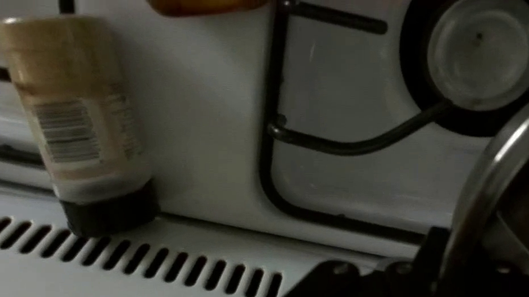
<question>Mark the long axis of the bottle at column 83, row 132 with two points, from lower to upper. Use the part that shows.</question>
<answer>column 118, row 231 and column 42, row 16</answer>
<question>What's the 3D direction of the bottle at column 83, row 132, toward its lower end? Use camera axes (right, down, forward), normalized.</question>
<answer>[0.16, 0.96, 0.24]</answer>
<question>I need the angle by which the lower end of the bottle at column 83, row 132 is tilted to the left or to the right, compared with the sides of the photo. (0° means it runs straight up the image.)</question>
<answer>to the right by 20°</answer>
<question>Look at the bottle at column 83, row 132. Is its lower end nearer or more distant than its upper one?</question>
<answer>more distant</answer>
